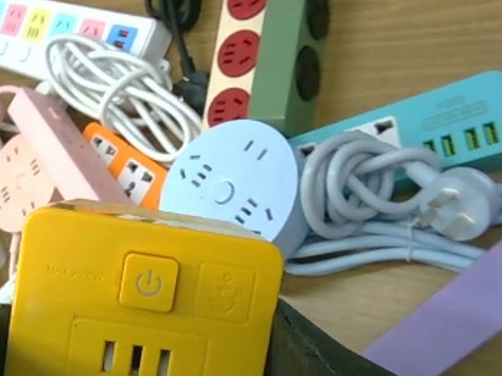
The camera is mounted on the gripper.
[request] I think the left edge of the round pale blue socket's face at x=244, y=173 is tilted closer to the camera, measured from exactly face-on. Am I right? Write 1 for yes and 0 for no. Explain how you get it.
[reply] Normal (right, down, forward): [-0.48, -0.33, -0.81]
Result: 0
